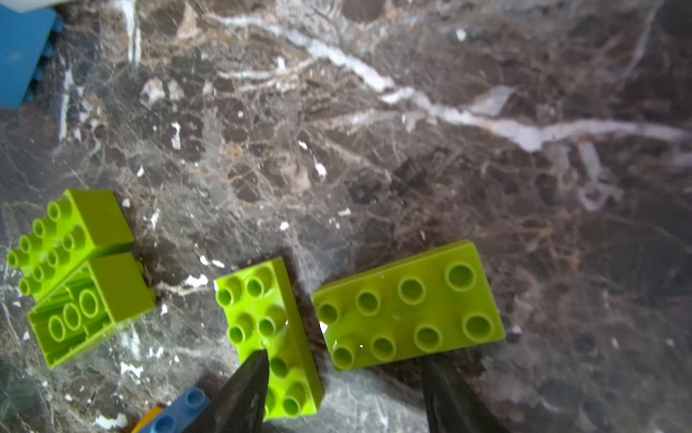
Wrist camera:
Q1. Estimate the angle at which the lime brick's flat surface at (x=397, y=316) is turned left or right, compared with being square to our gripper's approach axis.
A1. Left by 19 deg

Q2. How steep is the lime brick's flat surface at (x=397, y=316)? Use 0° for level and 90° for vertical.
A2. 2 deg

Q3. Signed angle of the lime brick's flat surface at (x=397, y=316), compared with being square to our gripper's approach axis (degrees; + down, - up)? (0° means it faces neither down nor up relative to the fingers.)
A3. -23

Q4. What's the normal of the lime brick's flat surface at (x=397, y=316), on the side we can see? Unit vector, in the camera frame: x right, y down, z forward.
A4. (-0.28, 0.04, -0.96)

